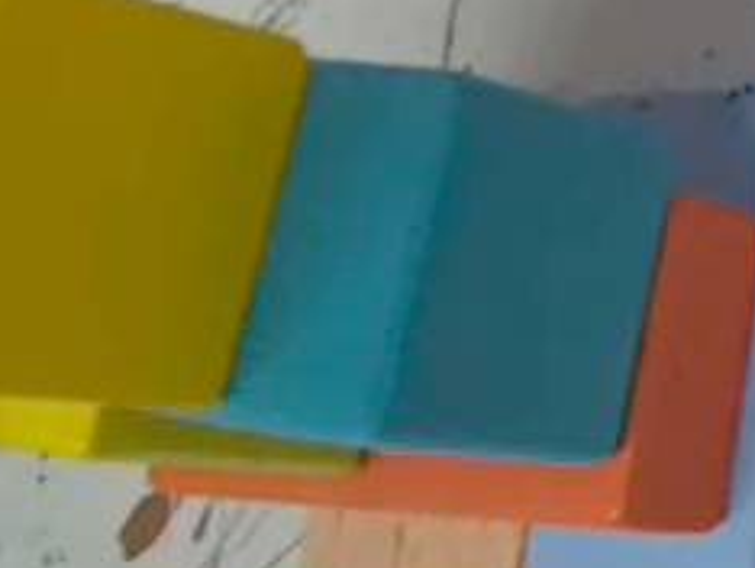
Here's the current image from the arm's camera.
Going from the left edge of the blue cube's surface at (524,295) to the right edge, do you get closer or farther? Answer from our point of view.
farther
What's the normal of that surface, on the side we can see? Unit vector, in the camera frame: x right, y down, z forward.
(0.68, 0.09, -0.72)
